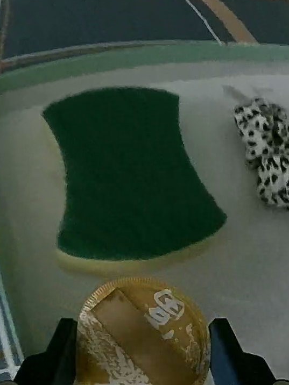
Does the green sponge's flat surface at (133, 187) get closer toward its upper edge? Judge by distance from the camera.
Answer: No
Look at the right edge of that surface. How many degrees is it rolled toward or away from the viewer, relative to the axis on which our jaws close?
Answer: Away from the viewer by 5°
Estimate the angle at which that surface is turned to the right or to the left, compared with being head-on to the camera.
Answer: To the right by 6°
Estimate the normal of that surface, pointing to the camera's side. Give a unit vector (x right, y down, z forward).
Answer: (0.12, -0.50, -0.86)
